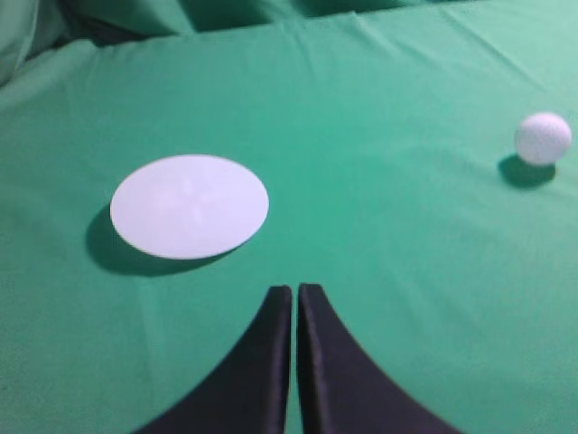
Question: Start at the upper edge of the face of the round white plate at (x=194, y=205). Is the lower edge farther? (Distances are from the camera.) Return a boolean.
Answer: false

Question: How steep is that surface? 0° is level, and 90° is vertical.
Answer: 5 deg

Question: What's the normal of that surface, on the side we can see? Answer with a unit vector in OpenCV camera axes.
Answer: [0.02, -0.73, -0.69]

